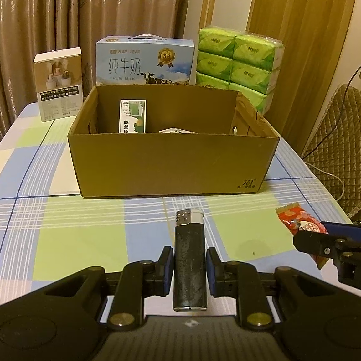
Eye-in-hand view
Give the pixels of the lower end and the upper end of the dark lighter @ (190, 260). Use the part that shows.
(190, 311) and (190, 209)
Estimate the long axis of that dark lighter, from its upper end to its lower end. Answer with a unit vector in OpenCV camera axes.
[-0.03, 0.59, -0.81]
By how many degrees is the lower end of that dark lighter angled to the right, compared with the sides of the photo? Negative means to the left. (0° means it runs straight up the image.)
0
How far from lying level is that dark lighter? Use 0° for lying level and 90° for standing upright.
6 degrees.
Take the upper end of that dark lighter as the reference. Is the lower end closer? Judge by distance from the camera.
Yes.
